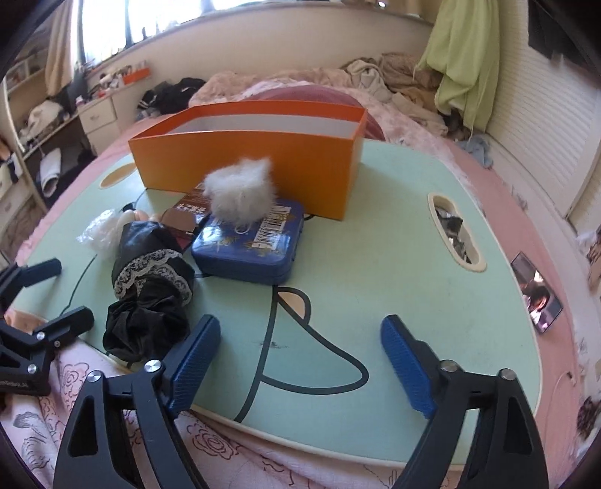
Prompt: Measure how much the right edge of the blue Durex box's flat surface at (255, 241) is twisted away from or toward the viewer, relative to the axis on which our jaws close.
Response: Away by 1 degree

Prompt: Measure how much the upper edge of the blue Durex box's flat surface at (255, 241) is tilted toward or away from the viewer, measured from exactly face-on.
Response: Away by 44 degrees

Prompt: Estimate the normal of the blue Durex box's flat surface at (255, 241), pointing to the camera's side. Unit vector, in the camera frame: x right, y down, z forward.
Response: (0.03, -0.68, -0.73)

